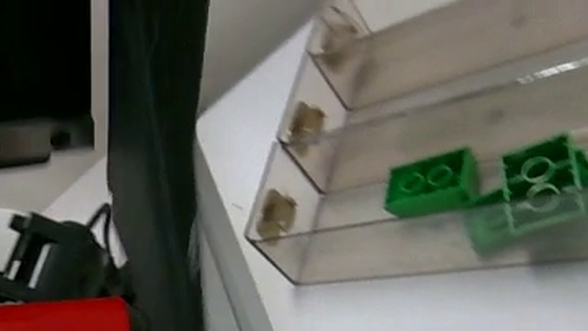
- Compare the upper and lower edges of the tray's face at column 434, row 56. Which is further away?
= Upper.
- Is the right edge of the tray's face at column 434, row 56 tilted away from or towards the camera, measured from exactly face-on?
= Towards.
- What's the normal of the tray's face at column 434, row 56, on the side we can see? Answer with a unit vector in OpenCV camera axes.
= (-0.48, -0.64, -0.60)
